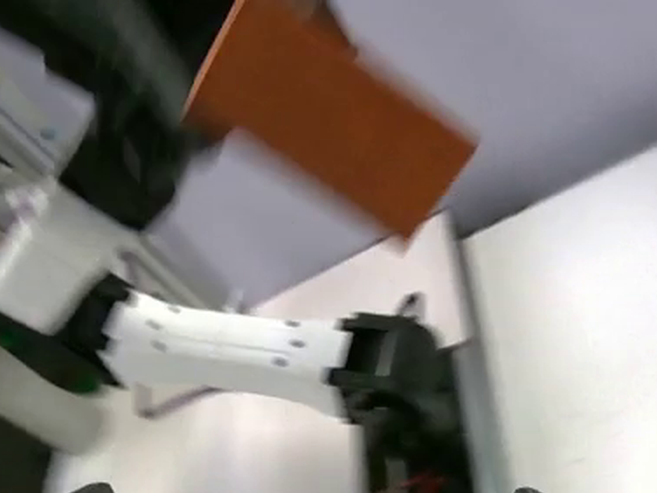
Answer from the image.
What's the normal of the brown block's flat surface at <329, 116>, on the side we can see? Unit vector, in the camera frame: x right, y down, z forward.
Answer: (0.04, 0.30, -0.95)
